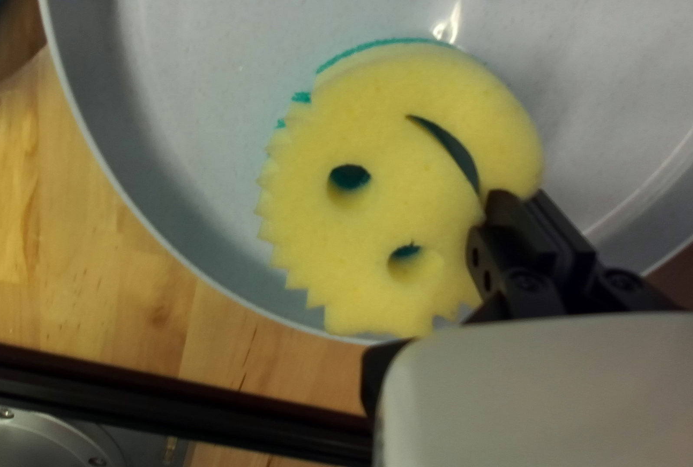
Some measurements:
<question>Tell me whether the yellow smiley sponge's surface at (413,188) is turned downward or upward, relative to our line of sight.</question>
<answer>down</answer>
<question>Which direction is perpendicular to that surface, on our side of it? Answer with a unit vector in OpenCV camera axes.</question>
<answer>[0.03, 0.42, -0.91]</answer>
